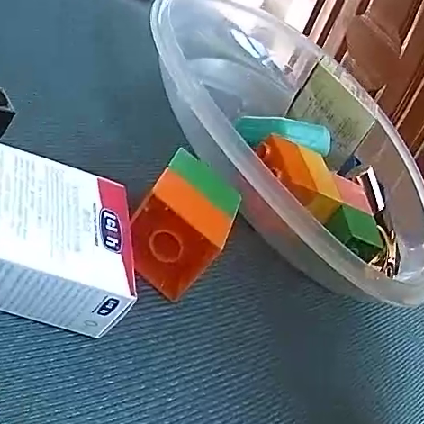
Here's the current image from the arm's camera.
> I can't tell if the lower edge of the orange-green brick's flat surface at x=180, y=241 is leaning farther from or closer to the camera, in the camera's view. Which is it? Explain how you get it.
Normal (right, down, forward): x=-0.24, y=0.47, z=-0.85
Result: Farther.
